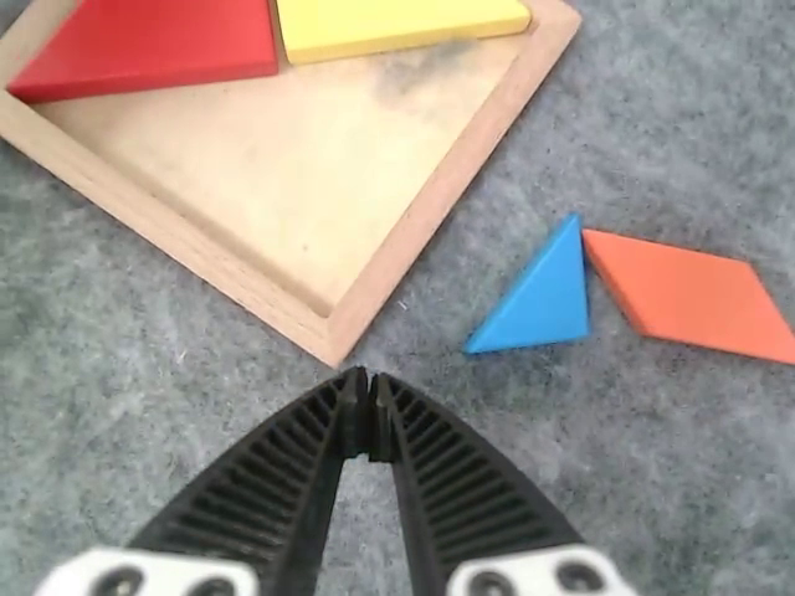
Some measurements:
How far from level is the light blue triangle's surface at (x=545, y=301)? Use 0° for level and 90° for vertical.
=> 2 degrees.
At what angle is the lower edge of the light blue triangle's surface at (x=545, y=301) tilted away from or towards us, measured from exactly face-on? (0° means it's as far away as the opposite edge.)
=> 3 degrees towards us.
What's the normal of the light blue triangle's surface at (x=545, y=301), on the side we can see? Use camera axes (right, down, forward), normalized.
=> x=0.03, y=-0.06, z=-1.00
